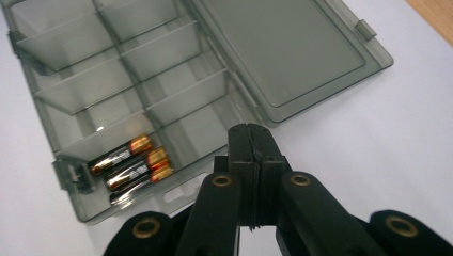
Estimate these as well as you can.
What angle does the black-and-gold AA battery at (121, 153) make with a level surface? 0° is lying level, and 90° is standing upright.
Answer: 3°.
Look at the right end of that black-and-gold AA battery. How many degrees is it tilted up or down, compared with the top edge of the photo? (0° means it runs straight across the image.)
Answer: Up by 28°.
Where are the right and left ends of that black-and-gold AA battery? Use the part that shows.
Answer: (149, 139) and (90, 170)
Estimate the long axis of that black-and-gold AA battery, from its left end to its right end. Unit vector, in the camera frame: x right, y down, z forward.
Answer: (0.88, -0.47, 0.09)
